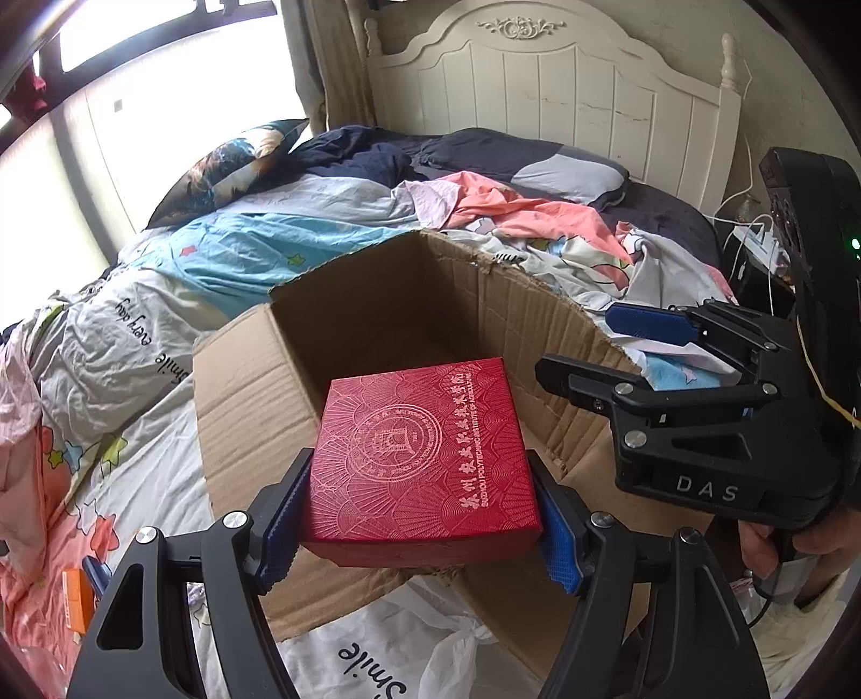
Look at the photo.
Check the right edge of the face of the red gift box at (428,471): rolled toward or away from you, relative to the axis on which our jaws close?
Toward.
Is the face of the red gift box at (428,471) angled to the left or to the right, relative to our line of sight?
Left.
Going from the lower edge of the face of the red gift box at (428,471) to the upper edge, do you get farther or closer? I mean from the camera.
Farther.
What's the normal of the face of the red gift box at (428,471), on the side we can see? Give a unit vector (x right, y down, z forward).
(-0.15, -0.76, -0.63)
